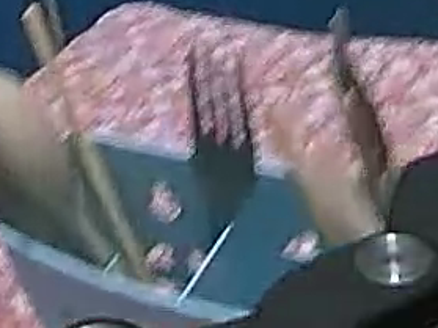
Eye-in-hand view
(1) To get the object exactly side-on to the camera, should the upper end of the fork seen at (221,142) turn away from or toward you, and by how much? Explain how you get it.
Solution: Ends: upper (214,46); lower (230,237)
Axis, lower to upper (right, down, forward): (-0.06, -0.82, -0.57)
Result: Turn it 34 degrees away from me
